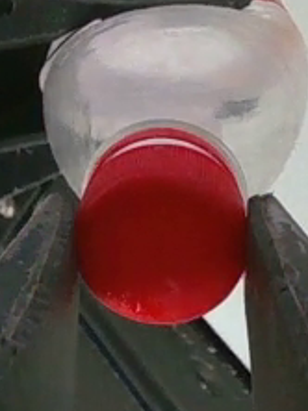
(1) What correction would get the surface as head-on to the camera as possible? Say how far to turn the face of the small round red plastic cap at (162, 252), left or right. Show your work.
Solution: Normal (right, down, forward): [0.01, 0.41, -0.91]
Result: turn it left by 1°
